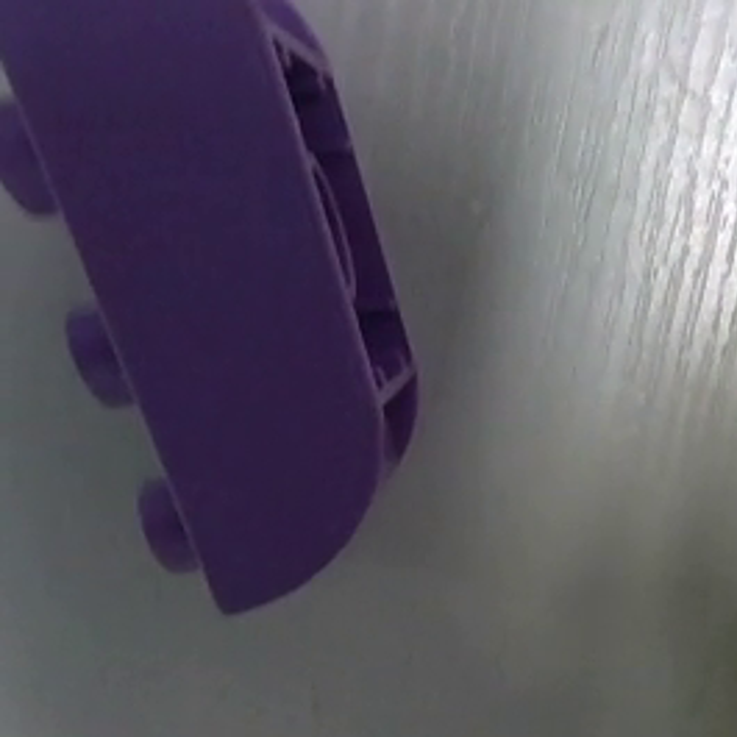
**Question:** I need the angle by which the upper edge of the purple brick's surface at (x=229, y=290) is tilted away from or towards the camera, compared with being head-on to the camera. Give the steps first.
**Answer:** Normal (right, down, forward): (-0.13, 0.12, -0.98)
Result: 4 deg towards

